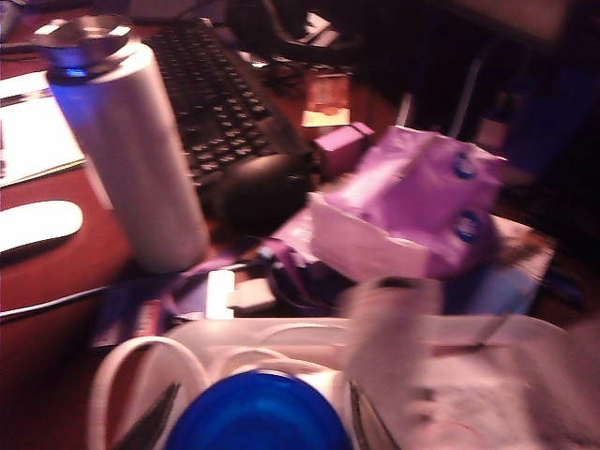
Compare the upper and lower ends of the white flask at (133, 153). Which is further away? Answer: The lower end
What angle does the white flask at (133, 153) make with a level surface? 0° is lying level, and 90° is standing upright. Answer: 88°
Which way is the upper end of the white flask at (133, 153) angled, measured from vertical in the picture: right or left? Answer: Left
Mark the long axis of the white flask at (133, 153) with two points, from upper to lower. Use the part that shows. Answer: (76, 15) and (183, 269)
